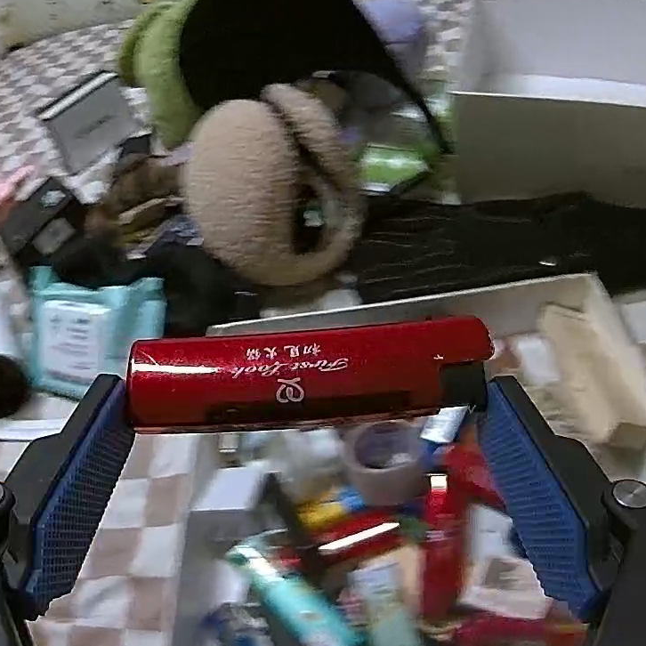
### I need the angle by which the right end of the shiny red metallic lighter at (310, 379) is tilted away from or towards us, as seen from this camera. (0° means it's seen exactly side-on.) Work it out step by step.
Ends: right (492, 357); left (126, 391)
Axis, left to right (right, down, forward): (0.99, -0.09, 0.06)
Result: away from us by 2 degrees

